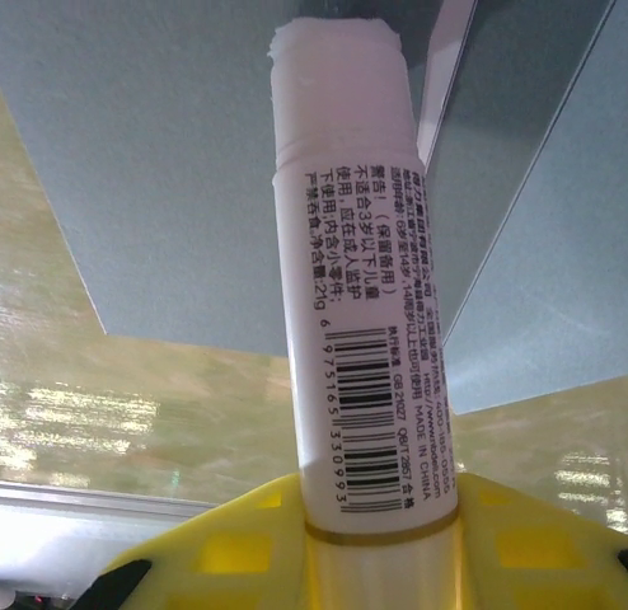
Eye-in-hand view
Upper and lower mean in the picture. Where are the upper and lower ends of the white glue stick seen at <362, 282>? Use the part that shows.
<336, 16> and <388, 536>

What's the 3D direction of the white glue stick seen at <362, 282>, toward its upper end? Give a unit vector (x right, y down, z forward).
(-0.10, -0.99, 0.04)

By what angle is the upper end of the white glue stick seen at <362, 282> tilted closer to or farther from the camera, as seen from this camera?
farther by 5°

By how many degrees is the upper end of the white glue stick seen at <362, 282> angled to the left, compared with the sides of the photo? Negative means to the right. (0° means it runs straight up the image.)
6

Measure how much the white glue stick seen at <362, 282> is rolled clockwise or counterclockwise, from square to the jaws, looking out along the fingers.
CCW by 5°

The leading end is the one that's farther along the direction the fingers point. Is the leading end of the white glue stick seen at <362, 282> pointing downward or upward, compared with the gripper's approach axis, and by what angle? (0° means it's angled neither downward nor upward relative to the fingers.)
up by 64°

